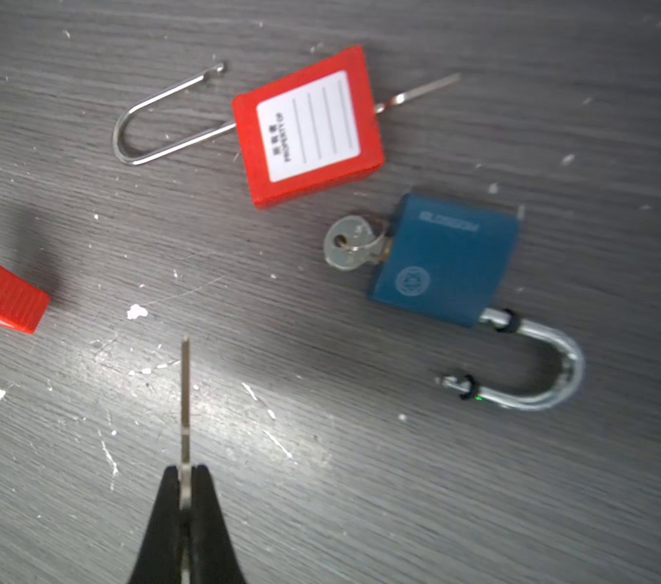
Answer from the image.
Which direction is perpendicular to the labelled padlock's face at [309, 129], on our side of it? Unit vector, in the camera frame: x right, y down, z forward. x=0.10, y=0.11, z=-0.99
